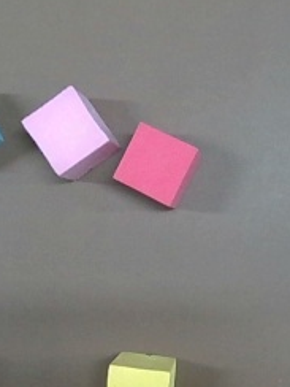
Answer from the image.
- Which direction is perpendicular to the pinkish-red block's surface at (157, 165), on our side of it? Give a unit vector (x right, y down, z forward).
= (-0.18, -0.03, -0.98)
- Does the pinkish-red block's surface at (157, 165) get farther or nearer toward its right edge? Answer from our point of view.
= nearer
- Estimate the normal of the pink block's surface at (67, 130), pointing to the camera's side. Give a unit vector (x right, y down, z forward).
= (-0.17, -0.04, -0.98)
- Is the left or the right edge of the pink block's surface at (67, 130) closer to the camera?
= the right edge
